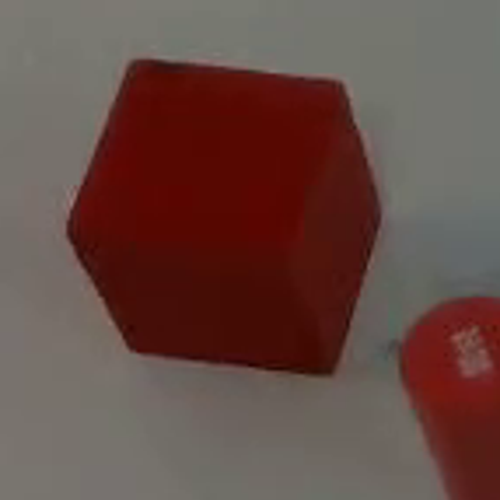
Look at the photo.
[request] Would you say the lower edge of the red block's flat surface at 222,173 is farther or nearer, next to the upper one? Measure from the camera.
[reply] Nearer
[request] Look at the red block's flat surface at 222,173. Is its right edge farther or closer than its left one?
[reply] Closer
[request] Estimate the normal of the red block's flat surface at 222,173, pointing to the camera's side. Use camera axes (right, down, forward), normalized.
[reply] [-0.22, -0.56, -0.80]
